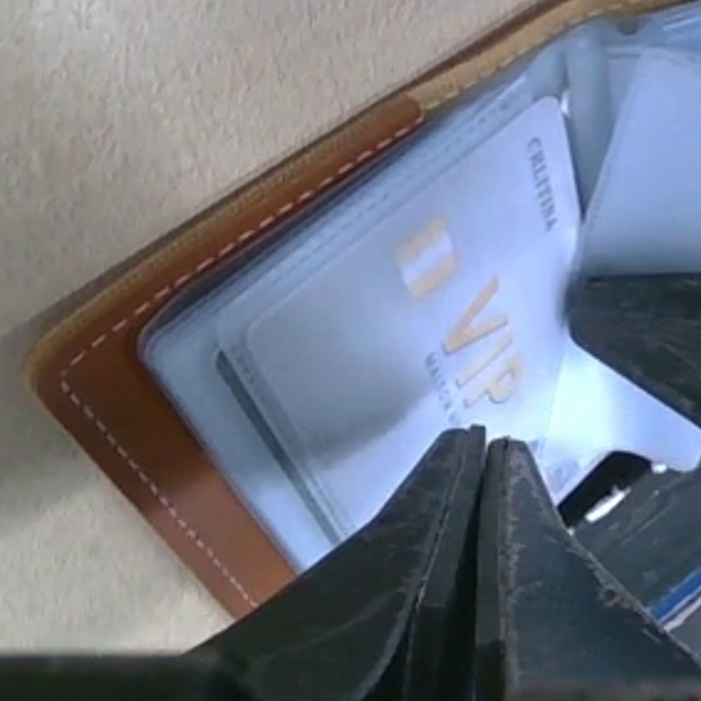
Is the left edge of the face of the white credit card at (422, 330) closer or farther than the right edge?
closer

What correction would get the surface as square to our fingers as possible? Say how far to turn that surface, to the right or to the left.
turn it to the left by 40°

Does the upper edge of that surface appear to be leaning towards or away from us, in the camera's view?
towards us

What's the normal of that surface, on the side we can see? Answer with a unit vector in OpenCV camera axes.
[0.53, 0.51, -0.67]

